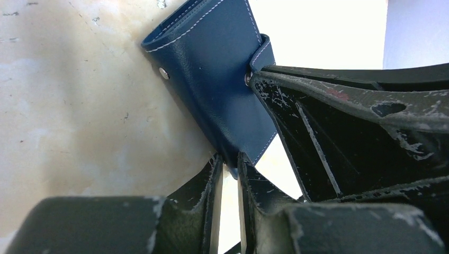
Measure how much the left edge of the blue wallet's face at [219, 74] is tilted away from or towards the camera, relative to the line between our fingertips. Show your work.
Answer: Normal (right, down, forward): (0.69, 0.19, -0.70)
Line between the fingertips: (1.00, 0.00, -0.02)
Result: towards by 45°
